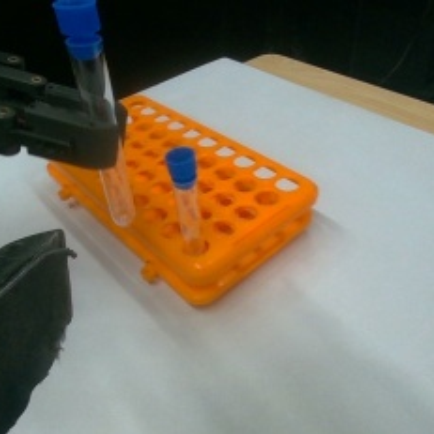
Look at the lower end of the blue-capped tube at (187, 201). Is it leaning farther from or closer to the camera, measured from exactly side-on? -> farther
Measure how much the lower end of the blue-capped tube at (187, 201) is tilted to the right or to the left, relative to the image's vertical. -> 8 degrees right
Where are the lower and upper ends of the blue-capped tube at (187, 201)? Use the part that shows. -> (195, 255) and (179, 147)
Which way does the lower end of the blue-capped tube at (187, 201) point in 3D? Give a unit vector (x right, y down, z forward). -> [0.05, 0.70, 0.71]
